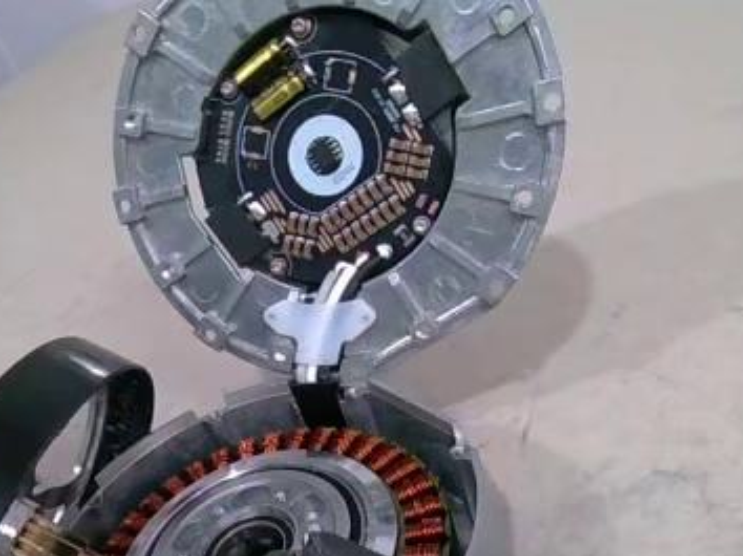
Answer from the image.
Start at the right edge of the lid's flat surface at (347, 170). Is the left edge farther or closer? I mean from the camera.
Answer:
Farther.
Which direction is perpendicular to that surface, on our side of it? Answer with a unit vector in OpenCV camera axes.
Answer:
[-0.18, 0.17, -0.97]
